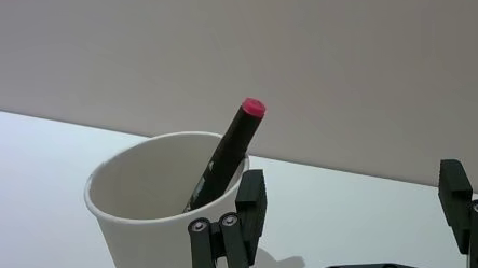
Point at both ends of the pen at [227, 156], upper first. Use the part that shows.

[258, 100] and [194, 216]

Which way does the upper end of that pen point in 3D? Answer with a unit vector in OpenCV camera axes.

x=0.44, y=-0.83, z=-0.33

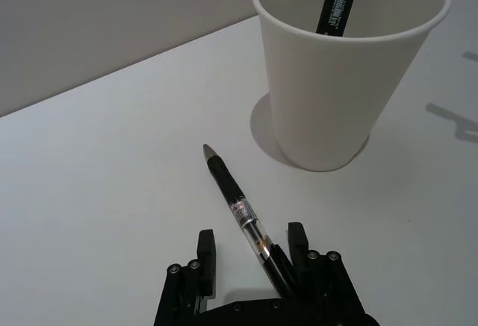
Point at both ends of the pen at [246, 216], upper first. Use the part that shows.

[204, 144] and [293, 296]

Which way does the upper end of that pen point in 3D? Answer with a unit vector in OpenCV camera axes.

x=-0.46, y=-0.71, z=0.54

